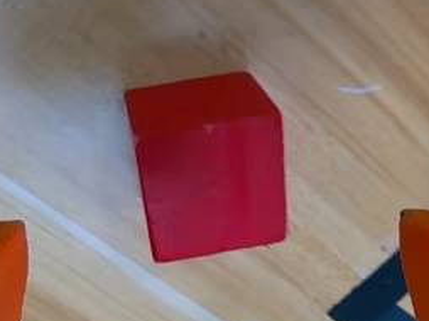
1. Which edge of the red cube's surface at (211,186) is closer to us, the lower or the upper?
upper
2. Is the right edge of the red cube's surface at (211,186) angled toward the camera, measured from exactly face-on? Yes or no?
no
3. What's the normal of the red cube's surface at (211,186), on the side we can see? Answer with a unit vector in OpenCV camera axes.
(0.22, 0.39, -0.89)
